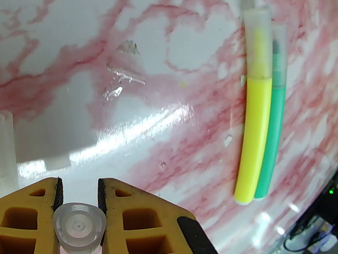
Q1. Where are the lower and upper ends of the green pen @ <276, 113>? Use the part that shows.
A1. <259, 199> and <279, 24>

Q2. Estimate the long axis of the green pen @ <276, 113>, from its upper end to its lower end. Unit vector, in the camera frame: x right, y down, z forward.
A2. [0.08, 0.86, 0.50]

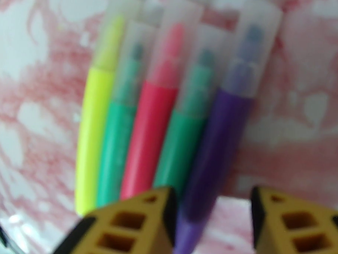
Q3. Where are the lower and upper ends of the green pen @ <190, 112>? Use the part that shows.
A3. <165, 194> and <218, 28>

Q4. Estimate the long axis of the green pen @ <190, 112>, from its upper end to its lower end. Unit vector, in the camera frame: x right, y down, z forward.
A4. [-0.28, 0.92, 0.27]

